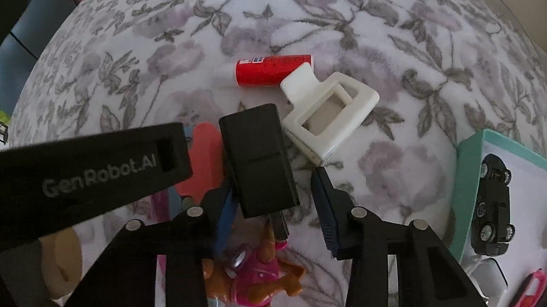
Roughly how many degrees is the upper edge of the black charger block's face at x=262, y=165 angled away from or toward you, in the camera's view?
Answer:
2 deg away from me
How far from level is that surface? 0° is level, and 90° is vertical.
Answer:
12 deg
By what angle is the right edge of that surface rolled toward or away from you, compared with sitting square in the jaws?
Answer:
1 deg away from me
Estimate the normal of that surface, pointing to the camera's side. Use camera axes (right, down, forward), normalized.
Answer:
(0.01, -0.08, -1.00)
